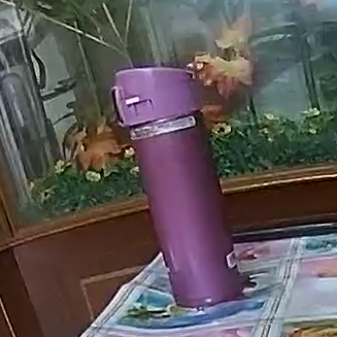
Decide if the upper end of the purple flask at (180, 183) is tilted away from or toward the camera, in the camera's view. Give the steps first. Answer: Ends: upper (147, 62); lower (213, 307)
Axis, lower to upper (right, down, forward): (-0.26, -0.96, -0.12)
Result: toward
